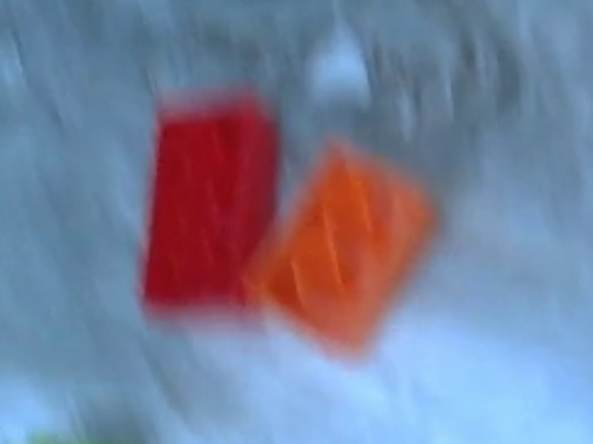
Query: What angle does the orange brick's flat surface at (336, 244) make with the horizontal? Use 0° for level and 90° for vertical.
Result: 1°
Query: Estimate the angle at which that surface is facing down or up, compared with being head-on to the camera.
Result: up by 15°
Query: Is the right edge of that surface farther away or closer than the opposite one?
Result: closer
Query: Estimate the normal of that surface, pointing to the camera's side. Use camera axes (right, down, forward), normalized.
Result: x=-0.43, y=-0.26, z=-0.86
